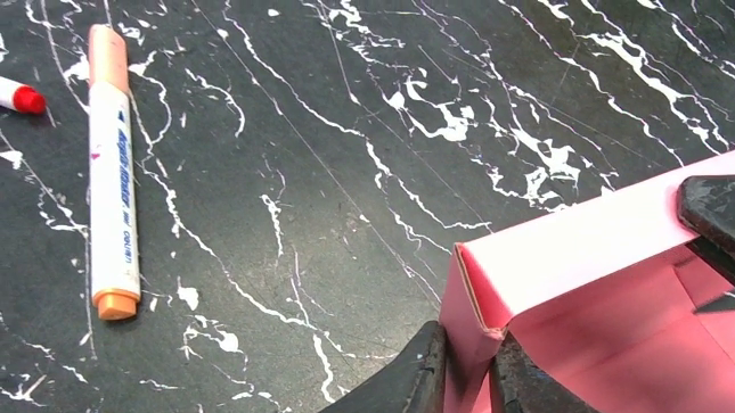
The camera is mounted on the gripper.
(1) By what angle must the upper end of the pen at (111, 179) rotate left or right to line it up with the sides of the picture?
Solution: turn it 2° right
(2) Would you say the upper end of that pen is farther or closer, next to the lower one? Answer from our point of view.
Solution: farther
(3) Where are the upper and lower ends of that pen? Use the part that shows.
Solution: (107, 26) and (115, 320)
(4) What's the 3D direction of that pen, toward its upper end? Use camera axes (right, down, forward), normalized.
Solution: [-0.19, -0.84, 0.52]
